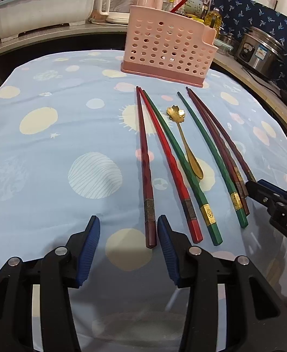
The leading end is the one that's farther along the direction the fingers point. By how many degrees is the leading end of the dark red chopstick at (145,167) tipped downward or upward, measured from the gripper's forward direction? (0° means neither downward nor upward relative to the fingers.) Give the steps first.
Ends: upper (137,86); lower (151,248)
Axis, lower to upper (right, down, forward): [-0.06, -0.84, 0.54]
Fingers: [-0.10, -0.27, 0.96]
Result: 42° up
